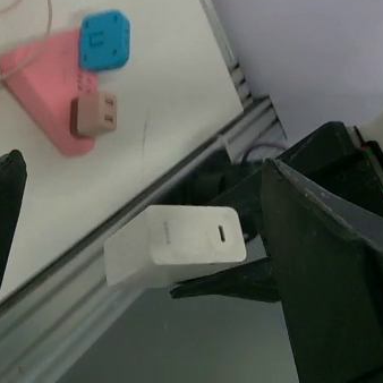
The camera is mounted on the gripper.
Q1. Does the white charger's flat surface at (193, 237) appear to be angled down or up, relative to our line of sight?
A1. Up.

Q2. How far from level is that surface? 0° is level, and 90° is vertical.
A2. 19°.

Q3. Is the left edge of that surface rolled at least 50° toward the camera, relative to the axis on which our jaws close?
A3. Nope.

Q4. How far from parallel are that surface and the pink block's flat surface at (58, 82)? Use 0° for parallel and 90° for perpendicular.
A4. 29°.

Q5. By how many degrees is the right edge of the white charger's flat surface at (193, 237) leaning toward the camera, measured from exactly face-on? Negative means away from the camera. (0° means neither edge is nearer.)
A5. -34

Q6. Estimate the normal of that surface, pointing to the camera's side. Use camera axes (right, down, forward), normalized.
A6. (0.54, -0.31, -0.78)

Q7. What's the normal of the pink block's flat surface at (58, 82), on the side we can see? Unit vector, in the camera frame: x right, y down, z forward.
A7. (0.86, -0.05, -0.50)

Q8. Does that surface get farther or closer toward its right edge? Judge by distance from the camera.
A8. Farther.

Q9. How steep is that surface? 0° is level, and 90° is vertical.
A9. 11°.

